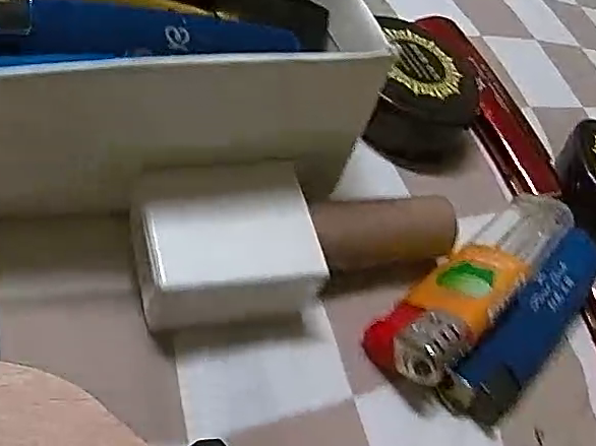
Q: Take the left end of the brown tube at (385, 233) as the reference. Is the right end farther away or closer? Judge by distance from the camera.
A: Farther away.
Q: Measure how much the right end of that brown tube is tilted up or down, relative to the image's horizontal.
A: 5 deg up.
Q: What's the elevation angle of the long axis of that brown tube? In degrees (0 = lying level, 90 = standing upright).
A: 3 deg.
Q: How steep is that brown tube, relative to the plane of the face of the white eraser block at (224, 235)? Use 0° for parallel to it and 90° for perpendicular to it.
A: 1 deg.
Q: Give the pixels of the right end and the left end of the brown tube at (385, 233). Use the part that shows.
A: (457, 227) and (312, 239)
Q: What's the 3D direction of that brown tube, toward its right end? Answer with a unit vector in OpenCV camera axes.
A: (0.92, -0.07, 0.39)
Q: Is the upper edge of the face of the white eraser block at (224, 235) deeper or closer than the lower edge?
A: Deeper.
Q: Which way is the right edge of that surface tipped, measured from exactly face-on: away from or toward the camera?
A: Away.
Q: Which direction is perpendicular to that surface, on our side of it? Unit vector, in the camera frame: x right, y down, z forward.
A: (0.29, -0.58, -0.76)
